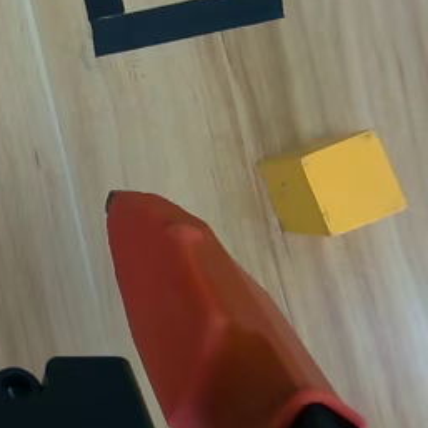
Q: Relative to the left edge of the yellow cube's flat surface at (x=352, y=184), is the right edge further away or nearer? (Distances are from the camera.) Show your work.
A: Normal (right, down, forward): x=0.39, y=0.02, z=-0.92
Result: Further away.
